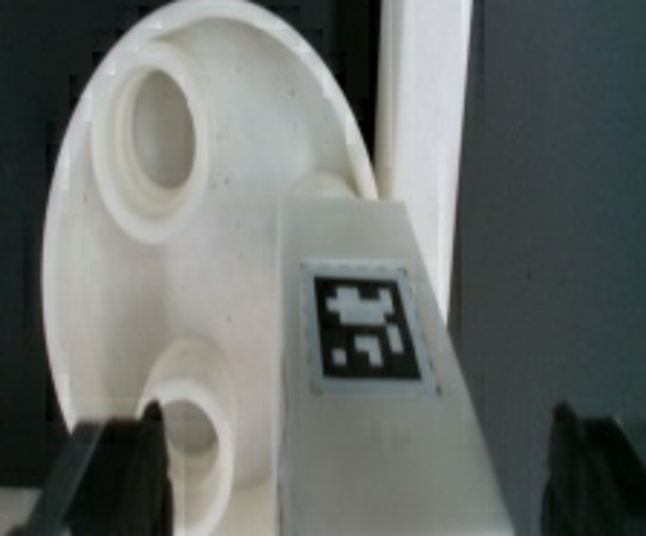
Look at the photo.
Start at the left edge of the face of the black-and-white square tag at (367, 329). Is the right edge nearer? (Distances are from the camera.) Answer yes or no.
no
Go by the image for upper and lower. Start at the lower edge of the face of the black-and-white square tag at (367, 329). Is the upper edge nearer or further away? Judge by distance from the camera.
further away
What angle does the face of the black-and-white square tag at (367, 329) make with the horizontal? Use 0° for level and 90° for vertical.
73 degrees
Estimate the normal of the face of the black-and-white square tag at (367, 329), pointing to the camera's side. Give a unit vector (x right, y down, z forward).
x=0.09, y=-0.83, z=-0.55
